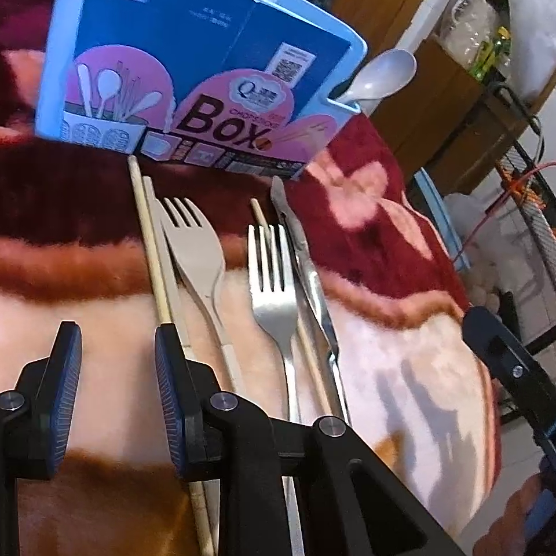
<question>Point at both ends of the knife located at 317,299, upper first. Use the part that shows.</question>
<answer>272,177 and 347,424</answer>
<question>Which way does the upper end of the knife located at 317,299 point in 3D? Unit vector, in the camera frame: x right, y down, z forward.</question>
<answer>[-0.28, -0.89, 0.35]</answer>
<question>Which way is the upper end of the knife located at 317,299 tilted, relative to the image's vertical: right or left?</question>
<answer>left</answer>
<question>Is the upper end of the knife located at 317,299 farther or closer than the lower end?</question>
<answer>farther</answer>
